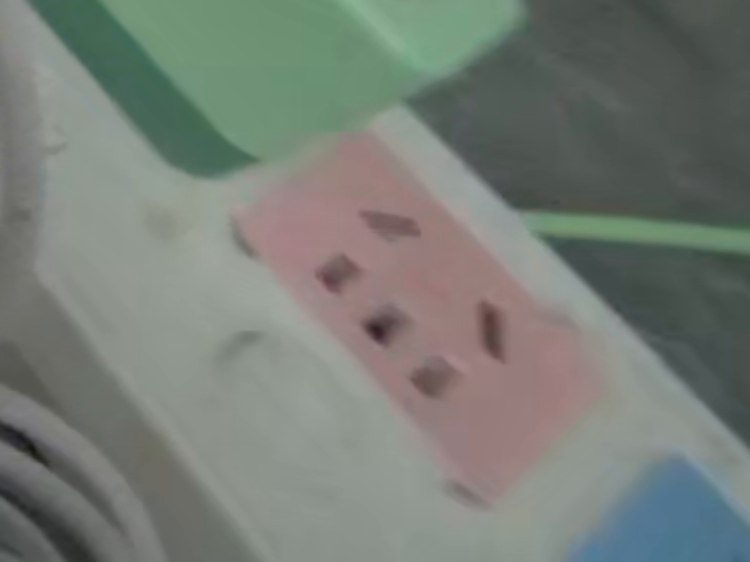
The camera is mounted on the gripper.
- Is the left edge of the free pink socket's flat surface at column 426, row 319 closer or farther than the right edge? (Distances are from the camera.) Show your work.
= Normal (right, down, forward): (0.64, -0.34, -0.69)
Result: Closer.
